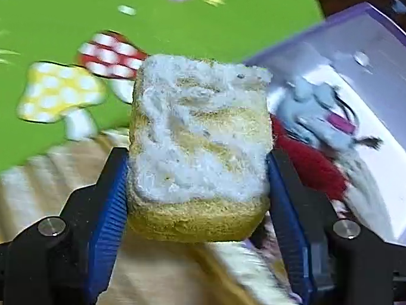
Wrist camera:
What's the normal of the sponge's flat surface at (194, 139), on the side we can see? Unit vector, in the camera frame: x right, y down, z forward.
(0.14, -0.37, -0.92)

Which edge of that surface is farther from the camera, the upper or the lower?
Upper

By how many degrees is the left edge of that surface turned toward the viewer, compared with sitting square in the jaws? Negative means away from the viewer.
6

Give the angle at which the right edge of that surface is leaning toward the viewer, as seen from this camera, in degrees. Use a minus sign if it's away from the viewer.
-7

